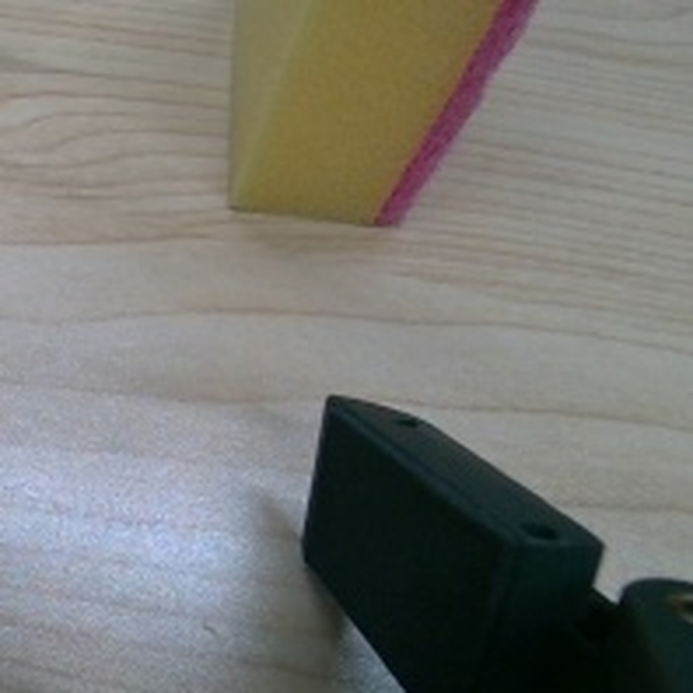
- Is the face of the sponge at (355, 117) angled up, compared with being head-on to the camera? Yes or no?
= no
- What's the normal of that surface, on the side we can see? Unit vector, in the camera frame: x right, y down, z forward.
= (0.07, 0.83, -0.55)
